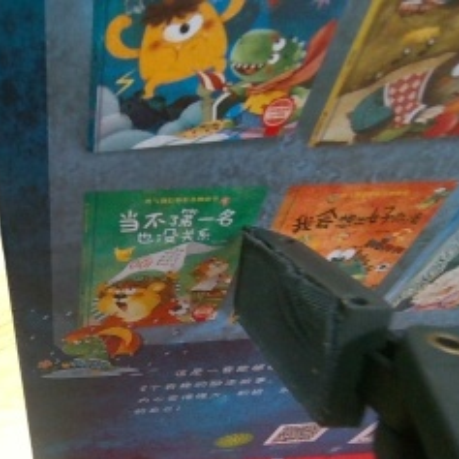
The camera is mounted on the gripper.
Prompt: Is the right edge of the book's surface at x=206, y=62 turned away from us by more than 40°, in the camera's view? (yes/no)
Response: no

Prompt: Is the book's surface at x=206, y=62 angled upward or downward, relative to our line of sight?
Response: down

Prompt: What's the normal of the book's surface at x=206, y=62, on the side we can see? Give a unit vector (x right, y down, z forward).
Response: [0.35, 0.62, -0.70]

